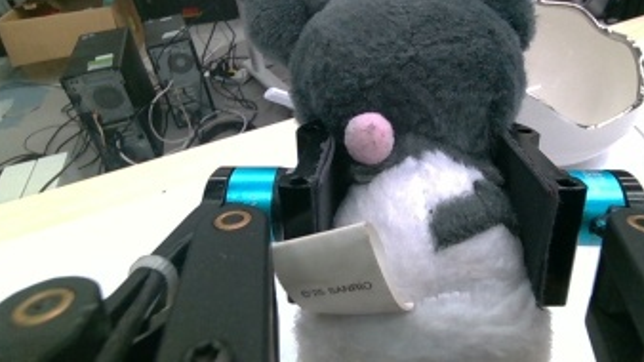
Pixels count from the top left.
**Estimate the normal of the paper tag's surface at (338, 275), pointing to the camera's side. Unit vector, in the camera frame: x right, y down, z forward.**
x=-0.34, y=0.47, z=-0.82

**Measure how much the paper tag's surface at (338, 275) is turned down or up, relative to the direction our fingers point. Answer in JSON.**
{"direction": "down", "degrees": 5}

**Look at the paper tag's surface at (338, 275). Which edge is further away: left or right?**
left

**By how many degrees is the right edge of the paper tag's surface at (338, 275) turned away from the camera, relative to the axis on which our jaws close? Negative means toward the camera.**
-14

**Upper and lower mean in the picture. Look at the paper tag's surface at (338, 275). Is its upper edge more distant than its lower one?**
no

